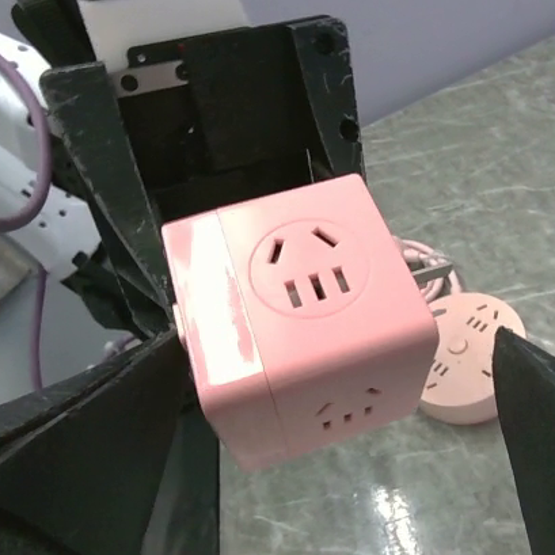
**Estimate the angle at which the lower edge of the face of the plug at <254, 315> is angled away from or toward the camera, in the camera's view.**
toward by 30°

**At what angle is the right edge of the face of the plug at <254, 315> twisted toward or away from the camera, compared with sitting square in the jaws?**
away by 1°

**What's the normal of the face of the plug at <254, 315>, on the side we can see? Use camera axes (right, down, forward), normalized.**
(-0.11, -0.55, -0.83)

